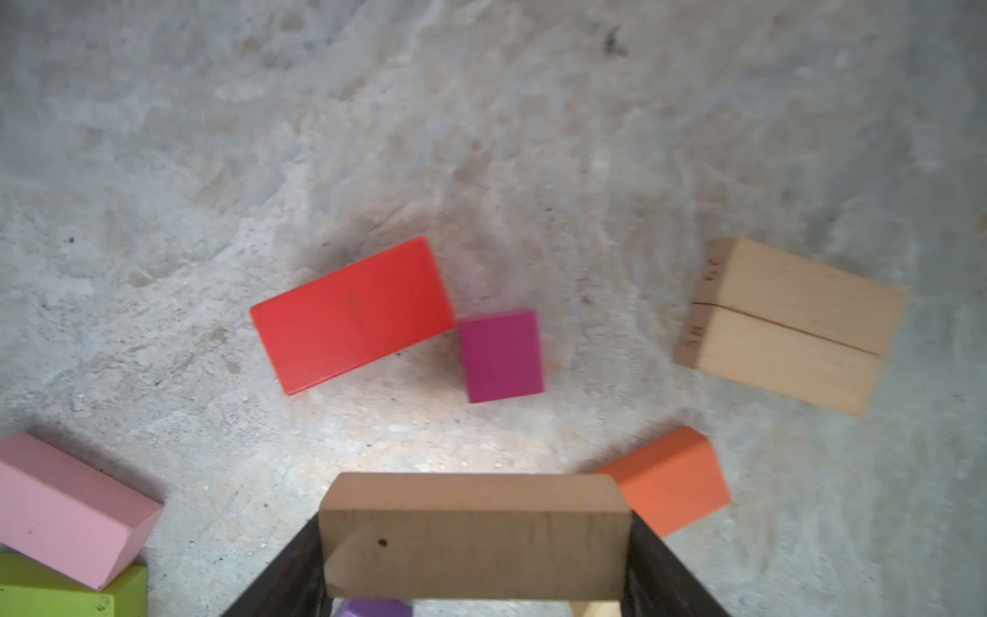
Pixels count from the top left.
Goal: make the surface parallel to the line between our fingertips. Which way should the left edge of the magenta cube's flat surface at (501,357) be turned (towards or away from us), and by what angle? turn it 2° away from us
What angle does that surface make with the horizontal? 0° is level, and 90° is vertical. 0°
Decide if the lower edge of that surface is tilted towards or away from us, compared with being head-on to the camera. away from us
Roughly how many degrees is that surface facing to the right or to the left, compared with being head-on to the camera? 7° to the right
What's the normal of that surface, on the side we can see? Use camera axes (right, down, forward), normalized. [0.09, 0.08, -0.99]
